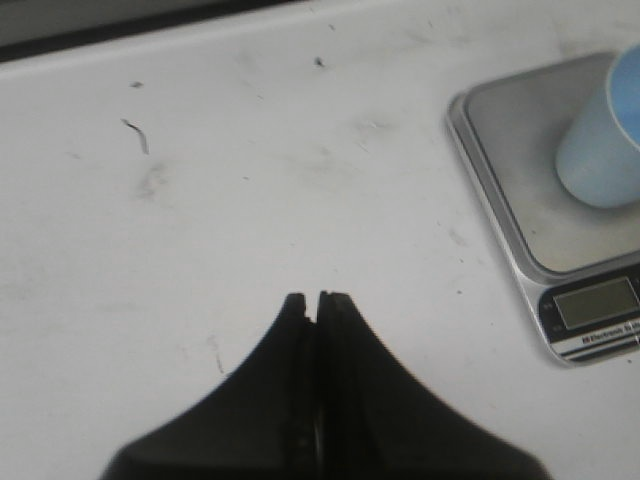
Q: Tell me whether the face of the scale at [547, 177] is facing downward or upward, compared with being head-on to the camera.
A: Up
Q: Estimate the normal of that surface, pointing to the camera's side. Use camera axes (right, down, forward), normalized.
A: (0.02, -0.29, -0.96)
